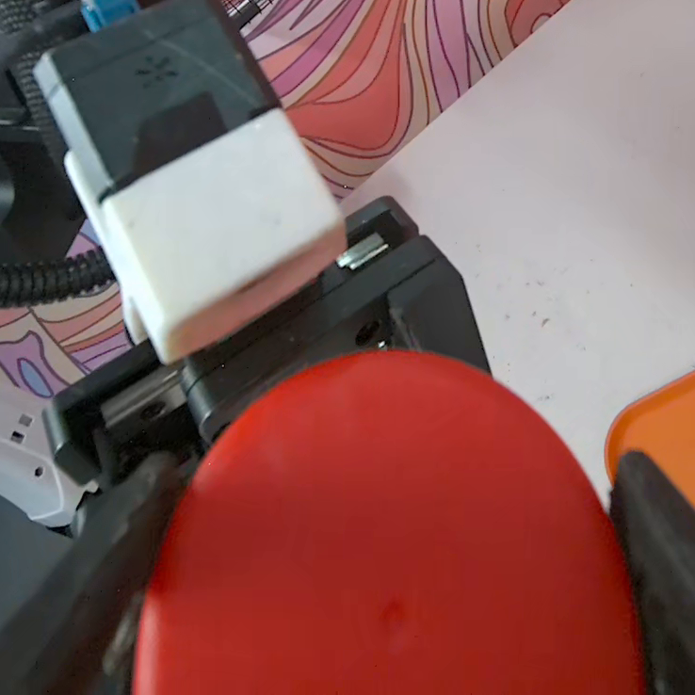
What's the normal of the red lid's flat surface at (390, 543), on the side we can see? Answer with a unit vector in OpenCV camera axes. x=0.05, y=-0.26, z=-0.96
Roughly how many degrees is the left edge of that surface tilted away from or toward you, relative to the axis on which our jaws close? 7° toward.
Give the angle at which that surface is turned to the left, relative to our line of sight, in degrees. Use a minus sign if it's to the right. -6
